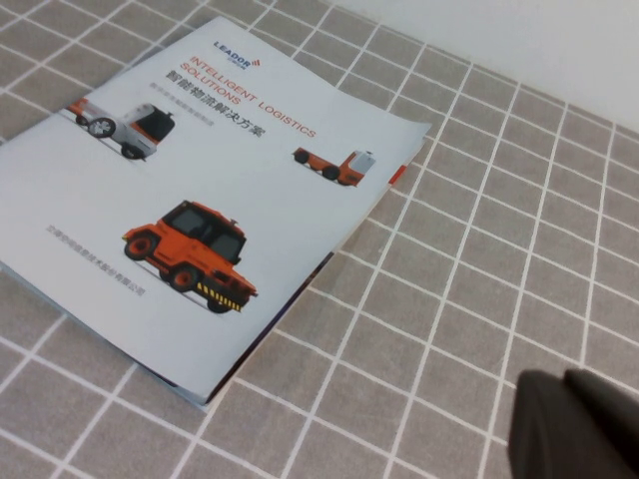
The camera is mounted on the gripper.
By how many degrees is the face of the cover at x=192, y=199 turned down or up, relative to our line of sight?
up by 41 degrees

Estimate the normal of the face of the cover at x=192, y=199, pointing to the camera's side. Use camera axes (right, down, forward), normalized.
(0.24, -0.61, -0.76)

